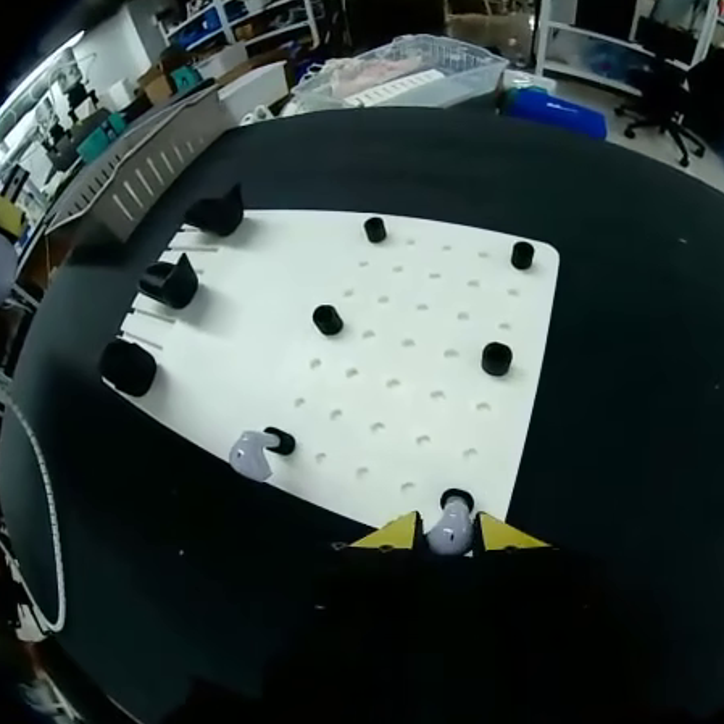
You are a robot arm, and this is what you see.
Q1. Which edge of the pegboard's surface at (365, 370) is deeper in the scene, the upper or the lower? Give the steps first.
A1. Normal (right, down, forward): (-0.27, -0.39, -0.88)
Result: Upper

